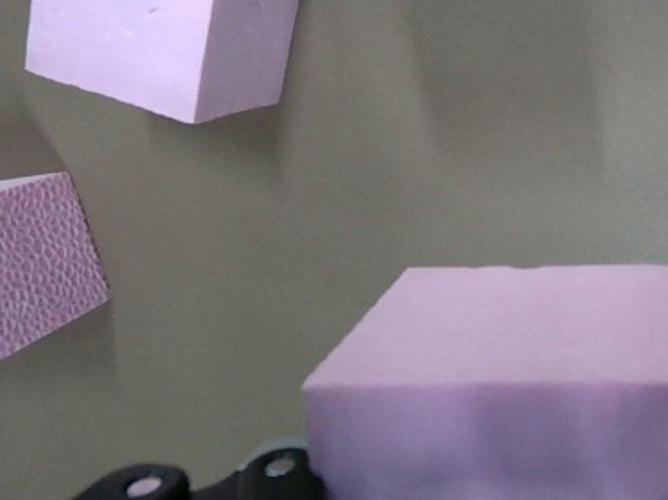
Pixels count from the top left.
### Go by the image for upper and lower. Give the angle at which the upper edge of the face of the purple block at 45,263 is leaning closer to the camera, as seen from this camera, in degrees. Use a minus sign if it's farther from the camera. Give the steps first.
Normal (right, down, forward): (0.89, -0.13, -0.44)
Result: -9

